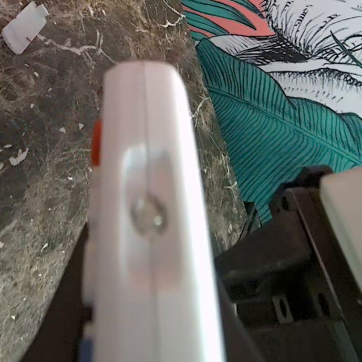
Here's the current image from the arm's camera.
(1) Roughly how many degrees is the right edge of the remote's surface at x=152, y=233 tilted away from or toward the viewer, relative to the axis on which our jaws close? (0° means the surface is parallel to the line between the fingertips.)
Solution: 0 deg
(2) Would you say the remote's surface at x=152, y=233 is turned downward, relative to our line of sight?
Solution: no
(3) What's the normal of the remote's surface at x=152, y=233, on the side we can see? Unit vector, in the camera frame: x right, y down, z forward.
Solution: [0.12, -0.32, -0.94]
